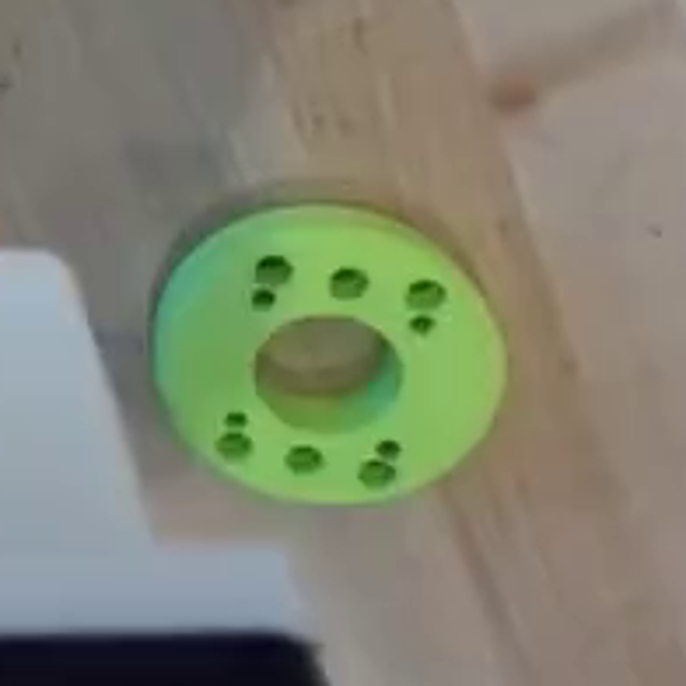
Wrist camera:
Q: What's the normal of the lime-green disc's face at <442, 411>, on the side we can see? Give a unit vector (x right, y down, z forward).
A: (0.17, 0.49, -0.86)
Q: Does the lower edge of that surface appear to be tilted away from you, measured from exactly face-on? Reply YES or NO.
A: YES
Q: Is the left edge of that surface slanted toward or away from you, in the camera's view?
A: Toward
